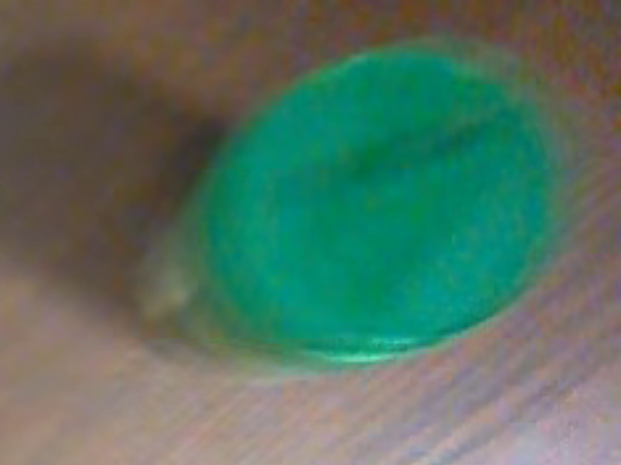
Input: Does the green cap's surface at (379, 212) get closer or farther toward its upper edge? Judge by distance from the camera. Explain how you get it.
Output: Normal (right, down, forward): [0.30, -0.20, -0.93]
Result: Farther
